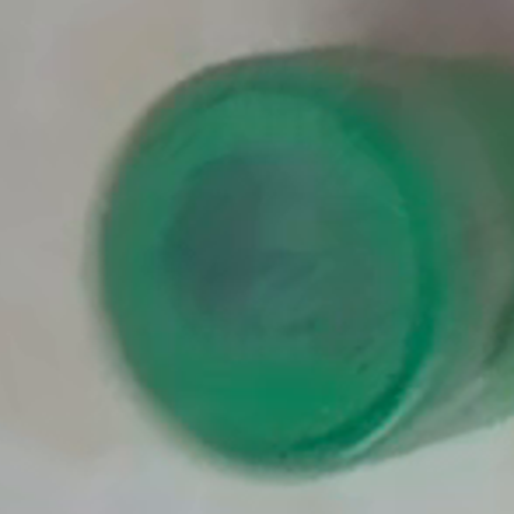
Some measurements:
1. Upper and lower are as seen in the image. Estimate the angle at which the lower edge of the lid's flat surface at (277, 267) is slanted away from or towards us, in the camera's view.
away by 7°
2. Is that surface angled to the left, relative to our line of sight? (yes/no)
yes
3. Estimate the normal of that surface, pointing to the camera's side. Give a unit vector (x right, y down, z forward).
[-0.54, 0.09, -0.84]
